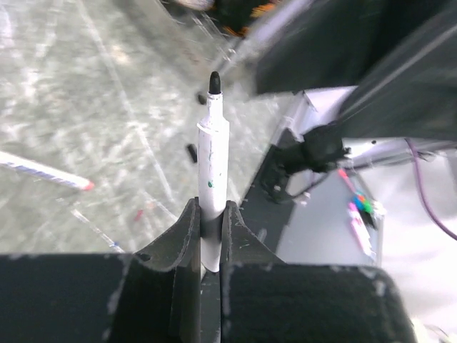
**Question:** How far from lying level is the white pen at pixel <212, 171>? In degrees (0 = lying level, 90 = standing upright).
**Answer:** 38°

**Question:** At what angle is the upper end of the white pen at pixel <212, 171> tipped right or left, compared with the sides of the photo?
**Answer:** right by 2°

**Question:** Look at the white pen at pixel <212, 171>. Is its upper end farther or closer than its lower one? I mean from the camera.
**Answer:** closer

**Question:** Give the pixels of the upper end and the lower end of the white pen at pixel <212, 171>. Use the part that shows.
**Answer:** <215, 71> and <210, 271>

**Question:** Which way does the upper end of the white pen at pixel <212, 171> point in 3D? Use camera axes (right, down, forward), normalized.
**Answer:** x=0.05, y=-0.85, z=-0.53

